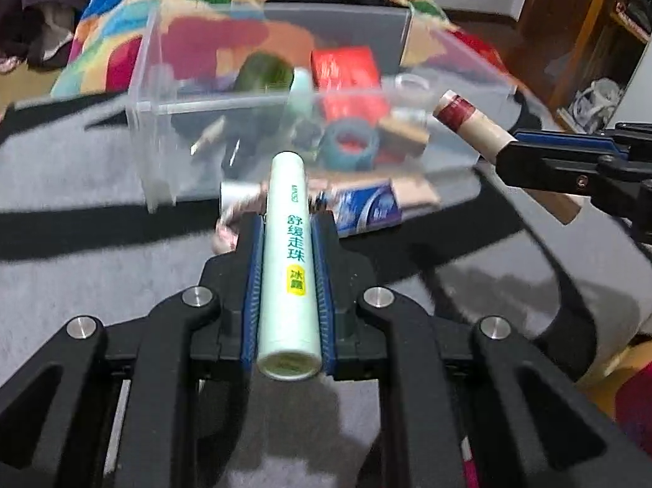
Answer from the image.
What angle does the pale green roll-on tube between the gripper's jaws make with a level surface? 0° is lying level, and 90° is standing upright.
12 degrees.

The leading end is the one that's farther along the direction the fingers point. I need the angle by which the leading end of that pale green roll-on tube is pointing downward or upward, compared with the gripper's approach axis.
Up by 8 degrees.

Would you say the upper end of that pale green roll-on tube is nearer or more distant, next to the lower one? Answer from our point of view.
More distant.

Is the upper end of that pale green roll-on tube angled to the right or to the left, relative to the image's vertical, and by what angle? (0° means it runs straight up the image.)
0 degrees.

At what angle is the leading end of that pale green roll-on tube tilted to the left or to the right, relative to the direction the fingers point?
0 degrees.

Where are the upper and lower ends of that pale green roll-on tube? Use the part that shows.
<288, 151> and <287, 380>

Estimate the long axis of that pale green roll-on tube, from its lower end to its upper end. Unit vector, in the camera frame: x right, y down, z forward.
(-0.08, -0.65, 0.75)

